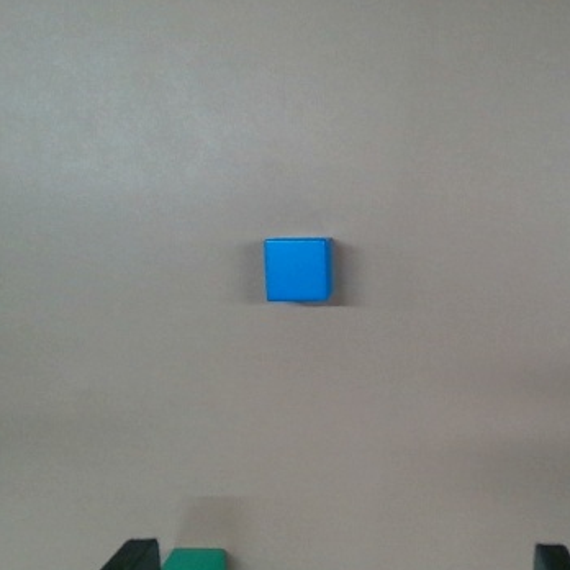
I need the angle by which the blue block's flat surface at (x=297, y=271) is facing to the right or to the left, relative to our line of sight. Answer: 7 degrees to the left.
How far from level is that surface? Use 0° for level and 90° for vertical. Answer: 2 degrees.
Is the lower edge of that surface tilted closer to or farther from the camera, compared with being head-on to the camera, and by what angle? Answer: 5 degrees farther from the camera.
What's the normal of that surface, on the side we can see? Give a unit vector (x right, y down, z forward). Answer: [-0.14, 0.12, -0.98]
